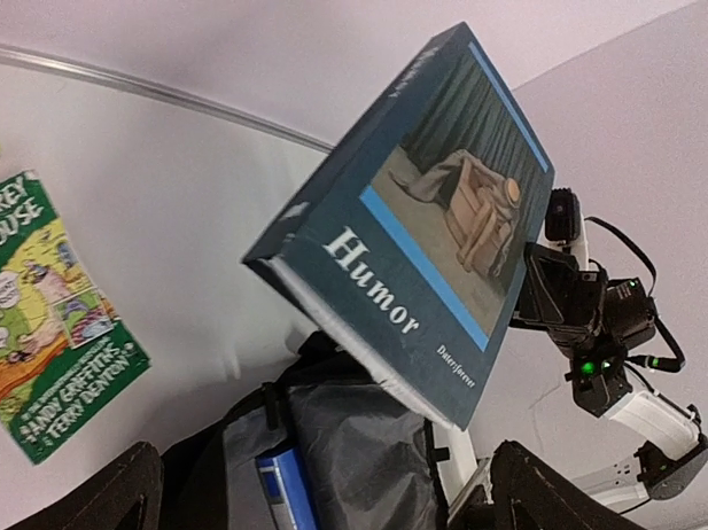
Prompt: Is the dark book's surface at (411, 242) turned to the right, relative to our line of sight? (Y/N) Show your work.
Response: Normal (right, down, forward): [0.63, -0.07, -0.78]
Result: Y

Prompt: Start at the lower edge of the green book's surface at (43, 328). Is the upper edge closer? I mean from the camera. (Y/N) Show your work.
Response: Normal (right, down, forward): [0.76, -0.33, -0.56]
Result: N

